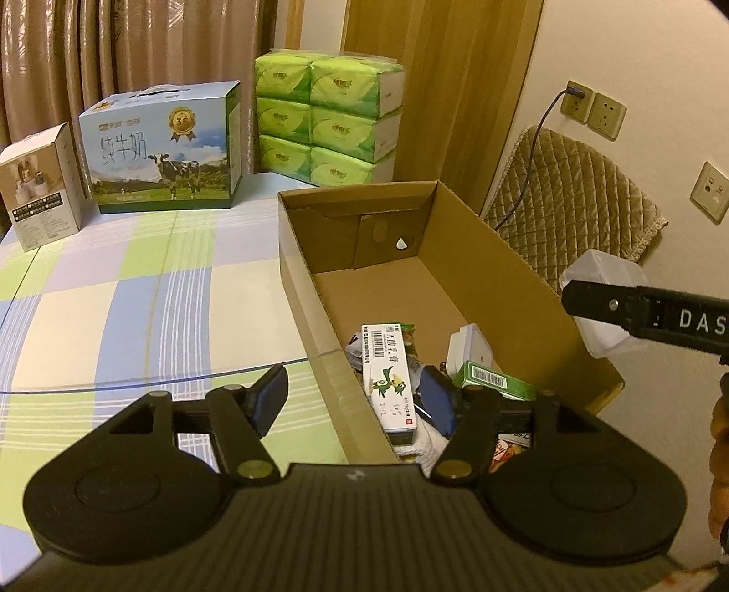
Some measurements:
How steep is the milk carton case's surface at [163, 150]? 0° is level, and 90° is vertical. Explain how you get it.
Normal (right, down, forward): (0.15, 0.71, -0.69)
Up: (0.15, -0.69, -0.71)
Result: 89 degrees
